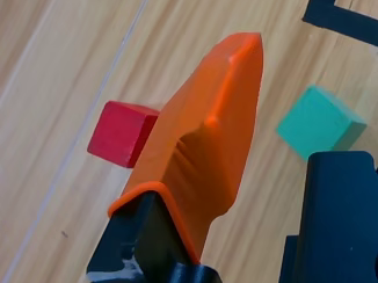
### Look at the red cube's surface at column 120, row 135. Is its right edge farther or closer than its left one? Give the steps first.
Normal (right, down, forward): (-0.59, -0.07, -0.81)
Result: closer

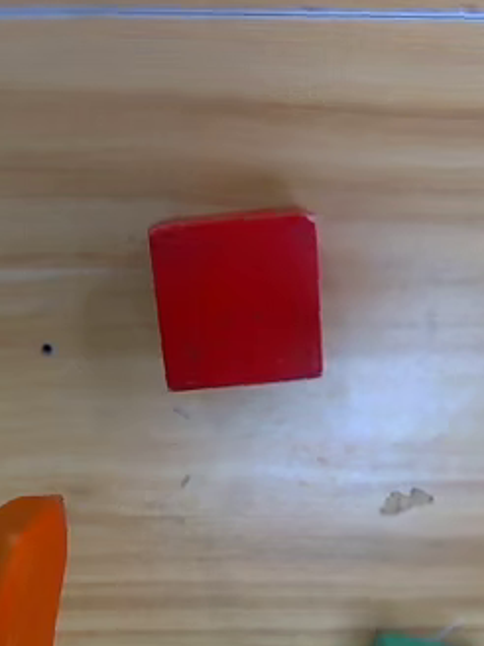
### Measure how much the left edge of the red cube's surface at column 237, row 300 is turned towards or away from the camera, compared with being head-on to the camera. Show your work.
Normal (right, down, forward): (0.03, 0.17, -0.98)
Result: 2° towards

